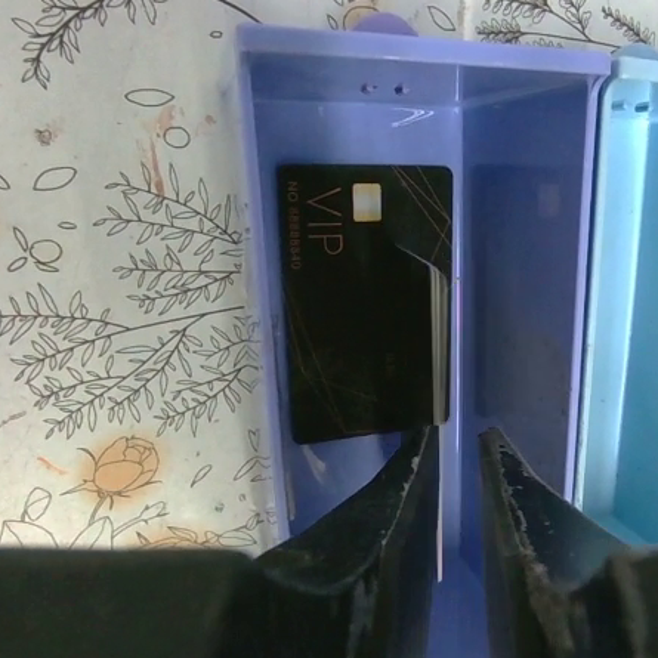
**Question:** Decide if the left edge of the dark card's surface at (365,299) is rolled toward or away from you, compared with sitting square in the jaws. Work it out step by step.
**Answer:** Normal (right, down, forward): x=0.22, y=0.22, z=-0.95
Line between the fingertips: x=0.98, y=-0.01, z=-0.21
Result: Toward.

